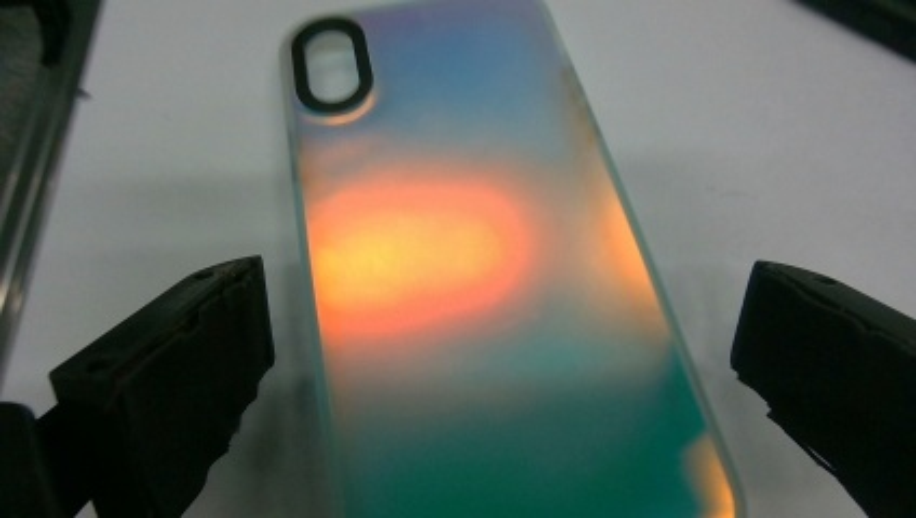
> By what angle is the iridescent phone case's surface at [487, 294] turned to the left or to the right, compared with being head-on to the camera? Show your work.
Normal (right, down, forward): x=0.02, y=-0.34, z=-0.94
Result: 4° right
